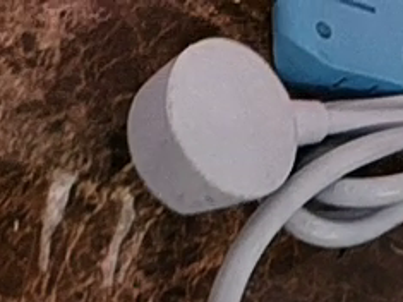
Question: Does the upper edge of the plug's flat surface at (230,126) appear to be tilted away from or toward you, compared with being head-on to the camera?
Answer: away

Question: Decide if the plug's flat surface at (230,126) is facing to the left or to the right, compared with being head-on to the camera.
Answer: right

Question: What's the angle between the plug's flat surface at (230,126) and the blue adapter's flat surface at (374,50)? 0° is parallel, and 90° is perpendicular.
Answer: 12°

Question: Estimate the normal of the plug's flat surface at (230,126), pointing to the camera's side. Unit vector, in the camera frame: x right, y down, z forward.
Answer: x=0.60, y=-0.32, z=-0.73

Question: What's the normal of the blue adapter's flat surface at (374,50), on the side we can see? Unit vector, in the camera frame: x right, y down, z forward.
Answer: x=0.42, y=-0.37, z=-0.83

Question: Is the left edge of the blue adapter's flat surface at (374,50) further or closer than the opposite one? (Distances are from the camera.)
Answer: closer

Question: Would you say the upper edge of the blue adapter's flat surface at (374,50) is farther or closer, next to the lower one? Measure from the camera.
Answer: farther

